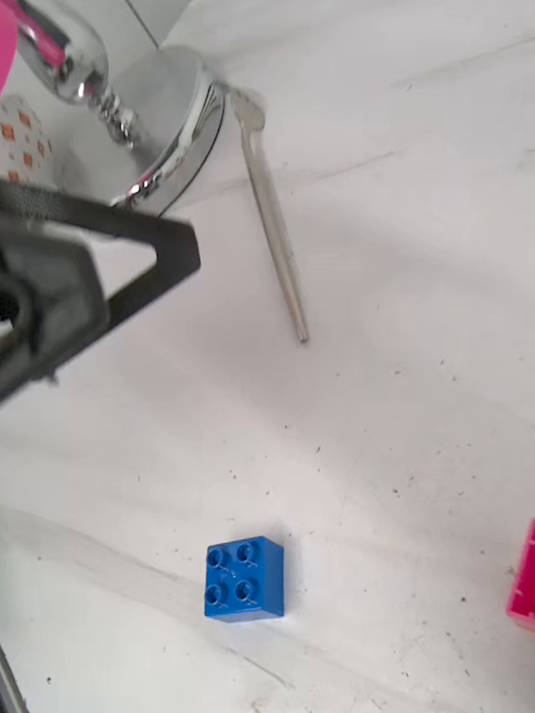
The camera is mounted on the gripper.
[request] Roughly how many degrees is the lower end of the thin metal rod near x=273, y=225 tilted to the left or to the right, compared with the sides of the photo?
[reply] right by 15°
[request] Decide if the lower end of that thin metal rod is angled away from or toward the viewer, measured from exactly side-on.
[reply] toward
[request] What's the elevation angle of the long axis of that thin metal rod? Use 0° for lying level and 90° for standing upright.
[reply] 0°
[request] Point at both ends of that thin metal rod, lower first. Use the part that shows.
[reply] x=304, y=343 and x=237, y=86
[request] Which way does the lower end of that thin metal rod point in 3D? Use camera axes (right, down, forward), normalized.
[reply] (0.18, 0.74, -0.65)
